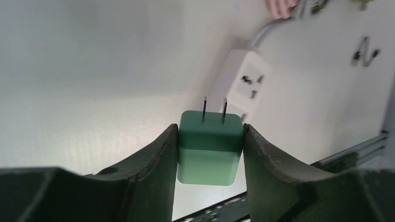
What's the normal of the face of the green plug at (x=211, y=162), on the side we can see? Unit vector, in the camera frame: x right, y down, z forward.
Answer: (0.00, 0.52, -0.85)
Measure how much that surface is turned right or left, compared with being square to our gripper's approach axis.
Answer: Right by 4 degrees
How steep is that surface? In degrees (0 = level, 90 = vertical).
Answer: 33 degrees
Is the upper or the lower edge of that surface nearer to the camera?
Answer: Upper
